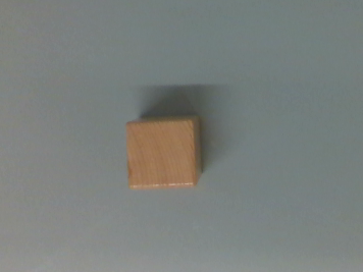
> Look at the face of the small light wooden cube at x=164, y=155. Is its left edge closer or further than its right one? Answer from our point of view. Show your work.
Normal (right, down, forward): x=-0.12, y=0.10, z=-0.99
Result: Further
